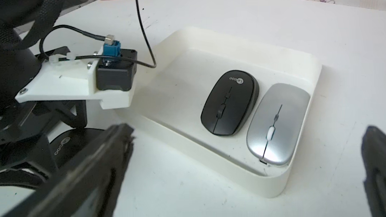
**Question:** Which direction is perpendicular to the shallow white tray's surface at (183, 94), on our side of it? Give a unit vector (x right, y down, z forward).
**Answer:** (-0.19, -0.68, -0.70)

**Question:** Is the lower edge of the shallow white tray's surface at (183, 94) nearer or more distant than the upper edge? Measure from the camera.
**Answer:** nearer

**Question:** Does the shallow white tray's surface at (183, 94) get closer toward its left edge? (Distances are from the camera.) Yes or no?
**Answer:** no

